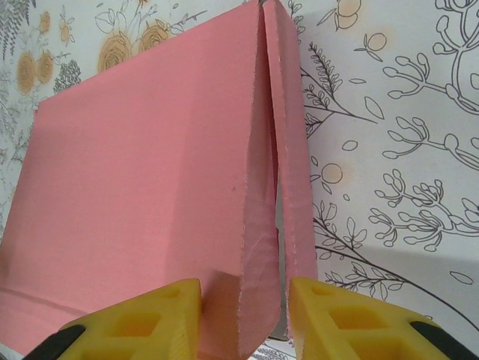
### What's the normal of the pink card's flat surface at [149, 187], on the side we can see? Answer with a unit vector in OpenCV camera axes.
[-0.57, -0.16, -0.81]

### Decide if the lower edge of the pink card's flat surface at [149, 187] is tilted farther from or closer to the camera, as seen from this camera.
Closer to the camera

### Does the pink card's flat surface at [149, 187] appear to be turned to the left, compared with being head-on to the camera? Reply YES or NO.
YES

